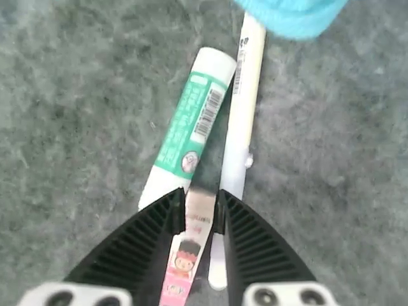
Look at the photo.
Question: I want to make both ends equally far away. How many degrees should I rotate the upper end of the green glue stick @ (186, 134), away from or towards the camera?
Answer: turn it 4° towards the camera

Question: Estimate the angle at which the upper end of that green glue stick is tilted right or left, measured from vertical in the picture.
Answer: 23° right

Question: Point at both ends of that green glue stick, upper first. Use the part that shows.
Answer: (221, 51) and (152, 214)

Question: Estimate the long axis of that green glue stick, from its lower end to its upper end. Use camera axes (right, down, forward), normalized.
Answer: (0.39, -0.92, 0.02)

